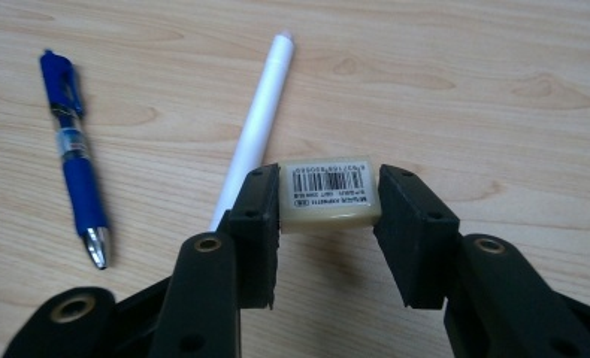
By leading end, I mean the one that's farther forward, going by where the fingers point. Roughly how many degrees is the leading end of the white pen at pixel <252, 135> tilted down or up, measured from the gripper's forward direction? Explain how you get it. Ends: upper <289, 34>; lower <217, 232>
Axis, lower to upper (right, down, forward): [0.22, -0.84, 0.50]
Fingers: [0.00, -0.31, 0.95]
Result: 41° up
